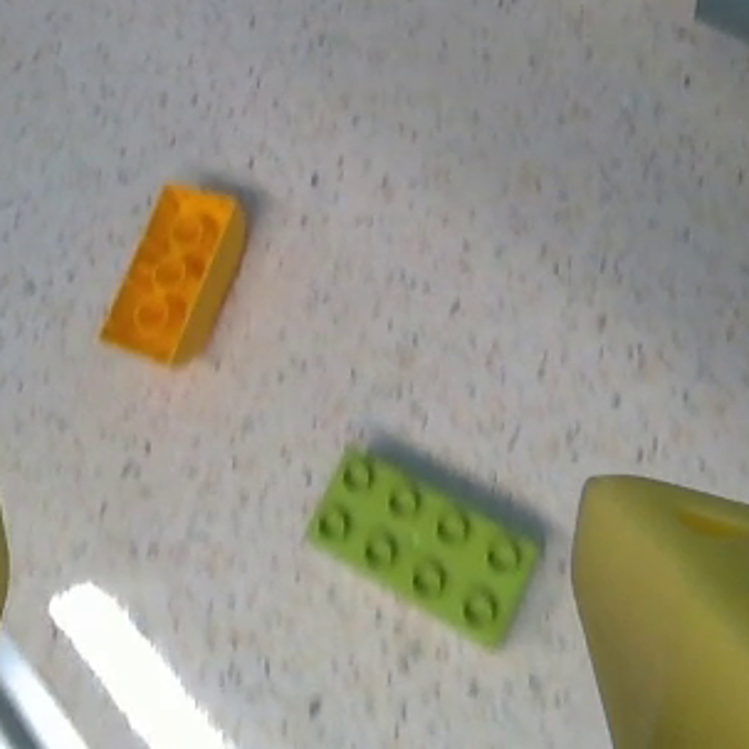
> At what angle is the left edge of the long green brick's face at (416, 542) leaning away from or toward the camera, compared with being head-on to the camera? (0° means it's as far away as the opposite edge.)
away from the camera by 10°
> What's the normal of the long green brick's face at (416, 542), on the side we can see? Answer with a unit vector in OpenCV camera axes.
(-0.21, -0.24, -0.95)
